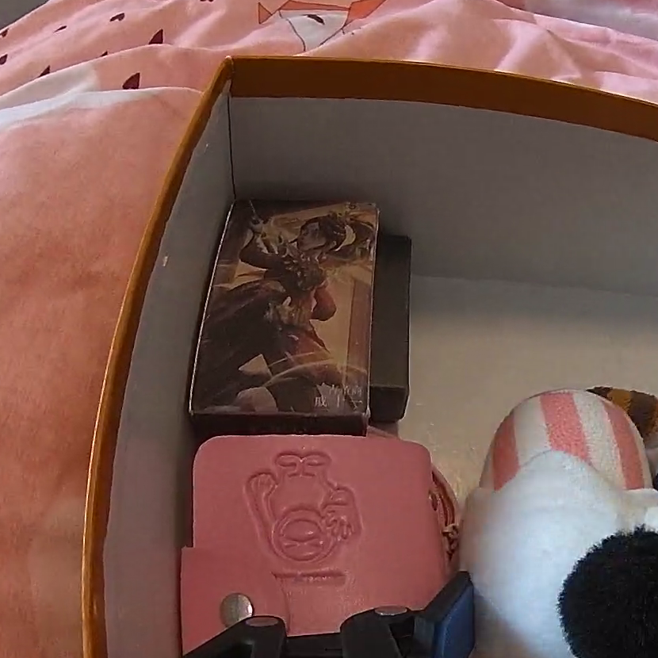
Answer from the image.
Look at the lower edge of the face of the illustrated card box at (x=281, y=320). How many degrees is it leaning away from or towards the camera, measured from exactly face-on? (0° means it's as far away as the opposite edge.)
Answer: towards by 33 degrees
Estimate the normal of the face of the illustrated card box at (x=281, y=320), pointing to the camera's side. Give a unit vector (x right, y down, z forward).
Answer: x=0.01, y=-0.53, z=-0.85
